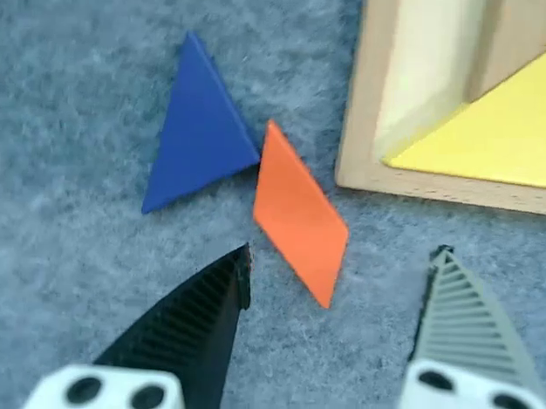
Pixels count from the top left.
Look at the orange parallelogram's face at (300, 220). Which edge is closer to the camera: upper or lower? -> upper
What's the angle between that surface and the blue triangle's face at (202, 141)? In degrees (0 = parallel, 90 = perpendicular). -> 4 degrees
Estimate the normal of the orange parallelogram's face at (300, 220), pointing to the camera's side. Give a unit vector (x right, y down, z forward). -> [-0.04, 0.30, -0.95]
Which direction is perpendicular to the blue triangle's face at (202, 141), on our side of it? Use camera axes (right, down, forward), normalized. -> [0.00, 0.36, -0.93]
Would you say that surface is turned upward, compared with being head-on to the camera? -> no
